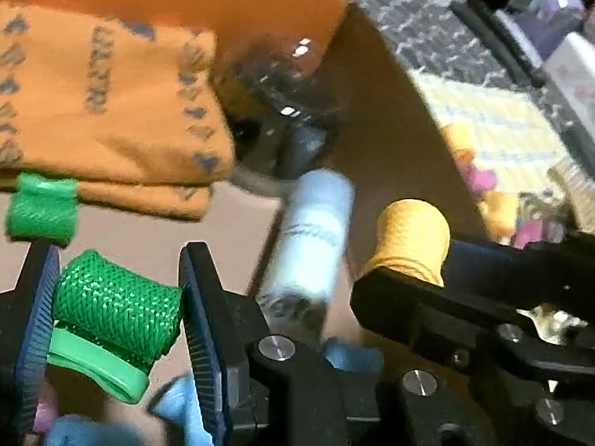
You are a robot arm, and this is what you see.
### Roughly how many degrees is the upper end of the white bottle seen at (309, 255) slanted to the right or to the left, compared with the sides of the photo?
To the right by 16°.

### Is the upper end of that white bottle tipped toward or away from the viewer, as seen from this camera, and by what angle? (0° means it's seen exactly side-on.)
Away from the viewer by 40°.

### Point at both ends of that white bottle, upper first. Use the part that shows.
(330, 170) and (283, 339)

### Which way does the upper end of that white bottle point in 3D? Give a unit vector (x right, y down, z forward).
(0.21, -0.72, 0.66)

